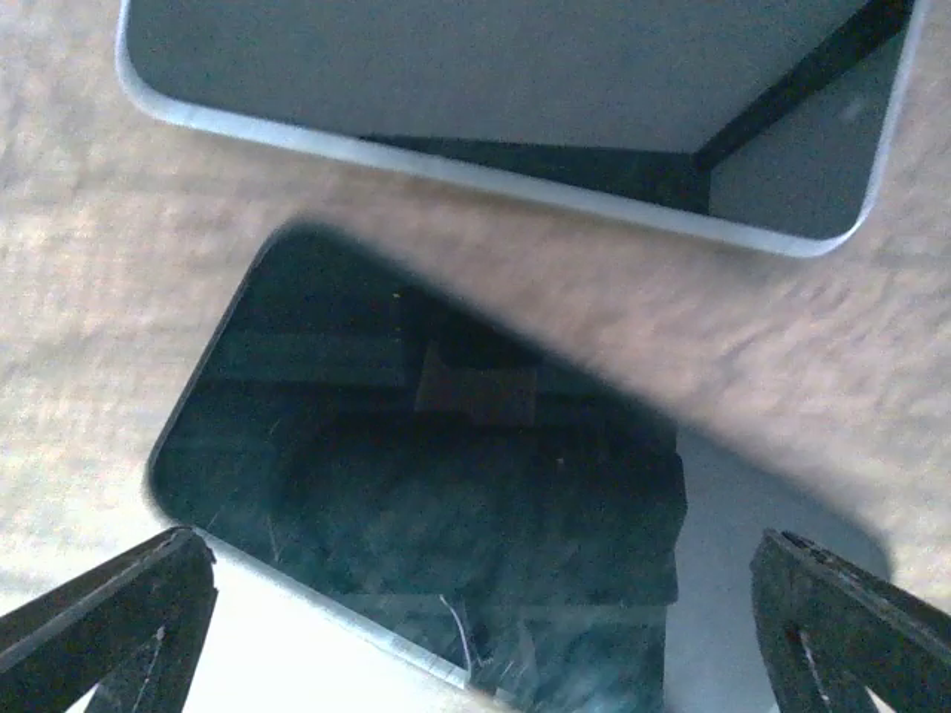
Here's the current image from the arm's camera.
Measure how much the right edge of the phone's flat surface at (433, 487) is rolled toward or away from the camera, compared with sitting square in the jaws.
away by 2°
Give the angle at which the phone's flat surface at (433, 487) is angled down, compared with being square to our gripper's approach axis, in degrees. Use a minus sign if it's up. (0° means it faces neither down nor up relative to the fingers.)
-19
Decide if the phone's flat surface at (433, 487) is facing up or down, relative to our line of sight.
down
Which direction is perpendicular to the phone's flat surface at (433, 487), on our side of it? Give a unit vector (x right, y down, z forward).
x=0.03, y=0.10, z=-0.99
